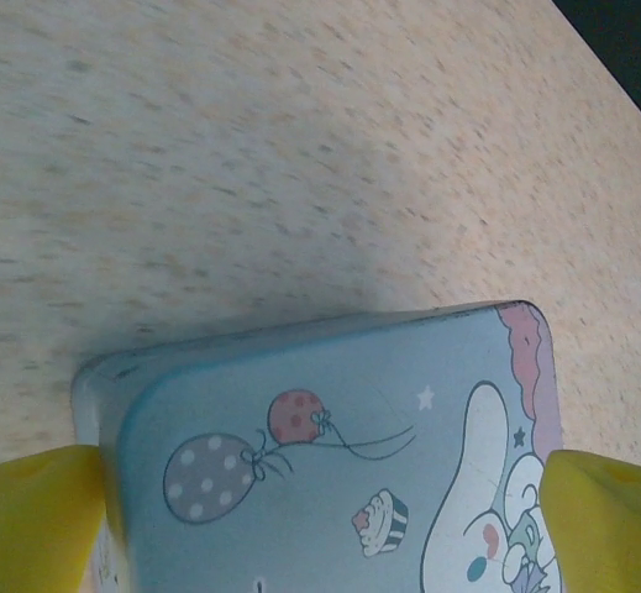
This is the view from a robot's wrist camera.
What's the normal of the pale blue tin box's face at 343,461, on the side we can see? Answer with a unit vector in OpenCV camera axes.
[0.54, -0.07, -0.84]
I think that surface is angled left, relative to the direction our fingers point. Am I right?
No
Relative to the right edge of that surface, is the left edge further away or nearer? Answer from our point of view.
Nearer
